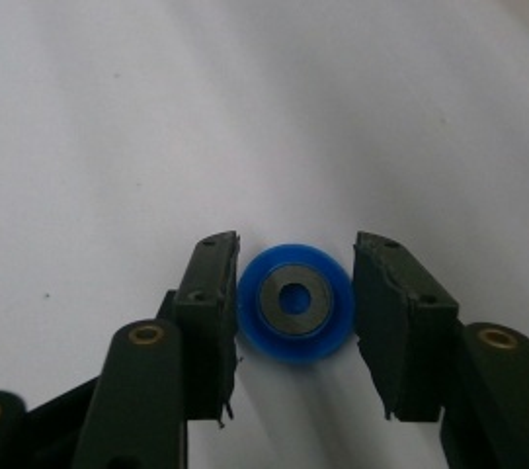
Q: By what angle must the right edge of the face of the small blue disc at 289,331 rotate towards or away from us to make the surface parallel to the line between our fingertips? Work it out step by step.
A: Normal (right, down, forward): x=-0.01, y=-0.23, z=-0.97
Line between the fingertips: x=1.00, y=0.01, z=0.03
Result: Turn it away from us by 2°.
